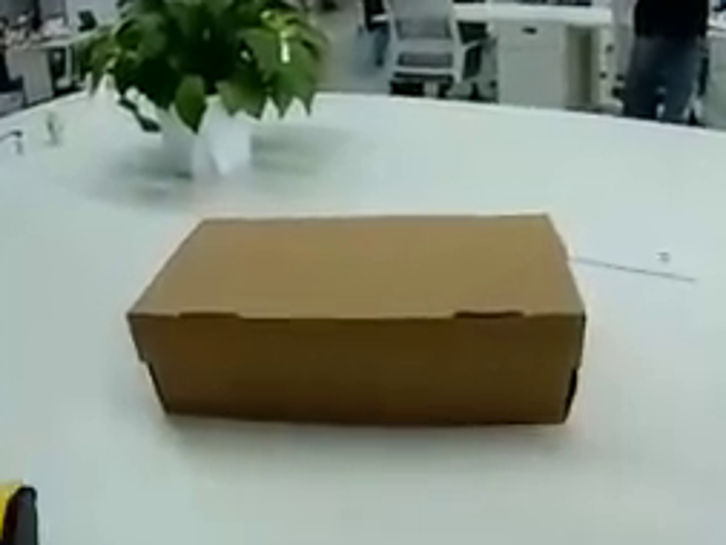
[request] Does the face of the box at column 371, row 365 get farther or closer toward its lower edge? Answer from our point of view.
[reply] Farther.
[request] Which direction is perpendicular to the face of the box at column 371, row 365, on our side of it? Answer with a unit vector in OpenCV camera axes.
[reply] x=-0.12, y=0.51, z=-0.85
